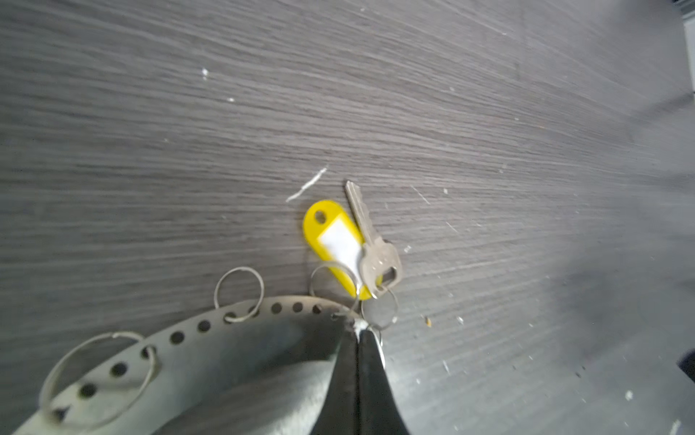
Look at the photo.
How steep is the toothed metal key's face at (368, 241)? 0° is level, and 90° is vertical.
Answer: 8°.
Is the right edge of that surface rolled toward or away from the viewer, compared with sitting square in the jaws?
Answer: Away.
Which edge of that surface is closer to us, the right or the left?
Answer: Left.
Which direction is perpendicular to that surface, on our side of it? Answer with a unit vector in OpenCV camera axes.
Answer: x=0.45, y=-0.19, z=-0.87
